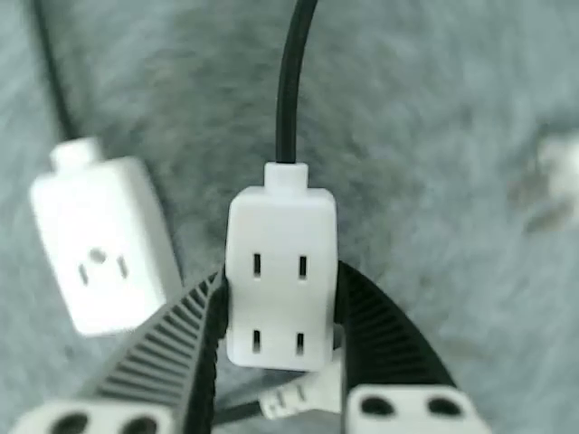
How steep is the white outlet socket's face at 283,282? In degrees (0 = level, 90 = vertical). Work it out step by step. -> Normal (right, down, forward): (-0.06, 0.18, -0.98)
Up: (-0.03, 0.21, -0.98)
Result: 3°.
